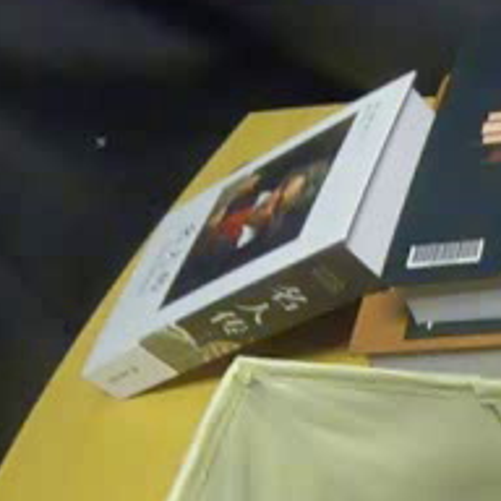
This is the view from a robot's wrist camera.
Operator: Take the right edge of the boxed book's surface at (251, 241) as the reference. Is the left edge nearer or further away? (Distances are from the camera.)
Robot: Further away.
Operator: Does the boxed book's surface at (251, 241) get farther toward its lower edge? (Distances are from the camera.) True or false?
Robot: False.
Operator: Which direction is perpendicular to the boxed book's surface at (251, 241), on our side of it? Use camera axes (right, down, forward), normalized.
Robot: [-0.71, -0.60, -0.36]
